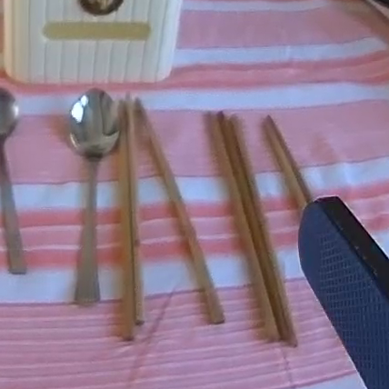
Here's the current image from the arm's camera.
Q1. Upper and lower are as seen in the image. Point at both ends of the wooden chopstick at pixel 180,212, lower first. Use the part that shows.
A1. 221,323 and 136,101

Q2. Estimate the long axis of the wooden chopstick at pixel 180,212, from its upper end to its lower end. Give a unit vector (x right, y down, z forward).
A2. (0.30, 0.70, -0.64)

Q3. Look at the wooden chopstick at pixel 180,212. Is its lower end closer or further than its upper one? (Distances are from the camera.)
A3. closer

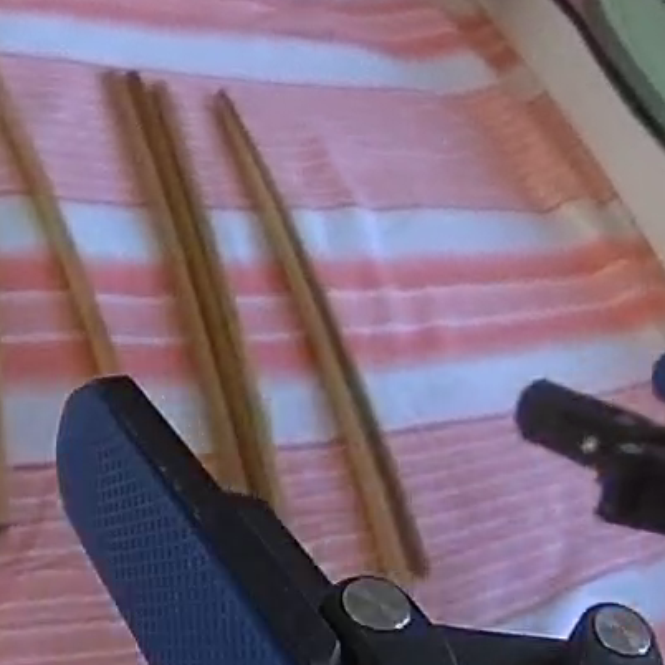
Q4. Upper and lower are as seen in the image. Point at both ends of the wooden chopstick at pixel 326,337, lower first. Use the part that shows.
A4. 408,585 and 218,95

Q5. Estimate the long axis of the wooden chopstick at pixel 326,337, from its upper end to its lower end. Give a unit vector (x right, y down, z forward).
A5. (0.37, 0.80, -0.48)

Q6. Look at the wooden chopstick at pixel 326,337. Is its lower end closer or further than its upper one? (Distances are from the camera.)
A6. closer

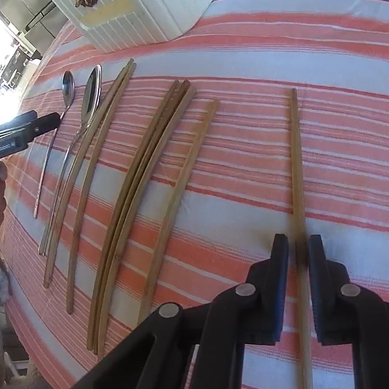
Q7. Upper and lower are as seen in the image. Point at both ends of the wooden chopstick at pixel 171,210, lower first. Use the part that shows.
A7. 142,324 and 217,100

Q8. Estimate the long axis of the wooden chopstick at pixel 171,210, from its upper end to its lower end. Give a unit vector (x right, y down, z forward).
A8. (-0.35, 0.93, -0.03)

